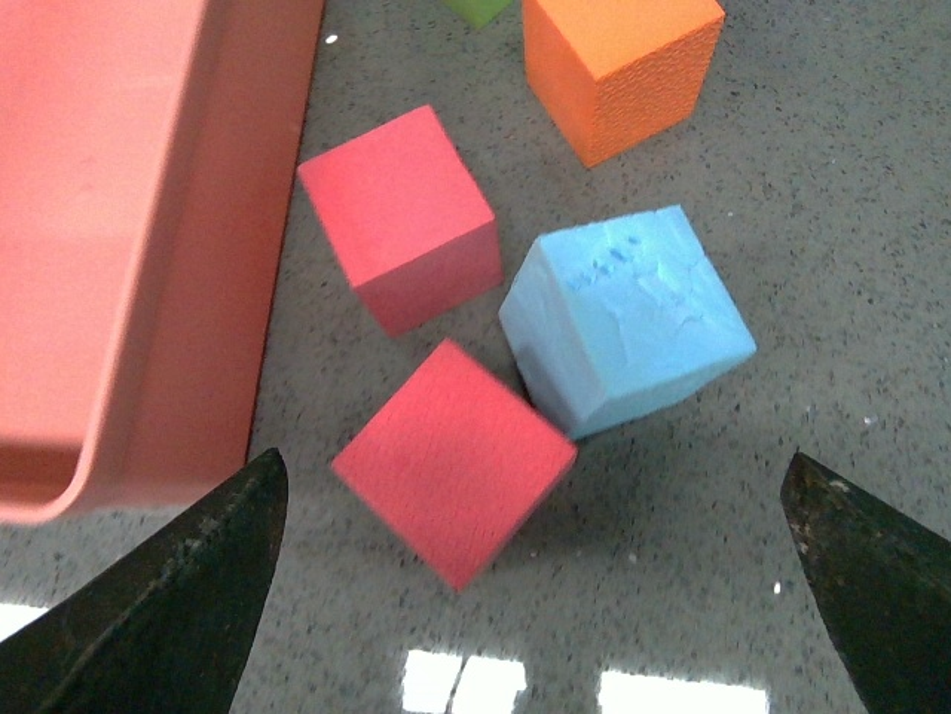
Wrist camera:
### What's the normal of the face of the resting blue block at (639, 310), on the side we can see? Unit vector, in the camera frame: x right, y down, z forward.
x=0.13, y=-0.41, z=-0.90

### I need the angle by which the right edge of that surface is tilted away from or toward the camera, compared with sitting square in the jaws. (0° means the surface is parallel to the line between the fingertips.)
6 degrees away from the camera.

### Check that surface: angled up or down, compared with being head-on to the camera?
Up.

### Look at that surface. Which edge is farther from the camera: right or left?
The right edge.

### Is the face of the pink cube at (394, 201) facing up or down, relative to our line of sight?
Up.

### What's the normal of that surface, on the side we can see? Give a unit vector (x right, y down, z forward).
x=-0.11, y=-0.33, z=-0.94

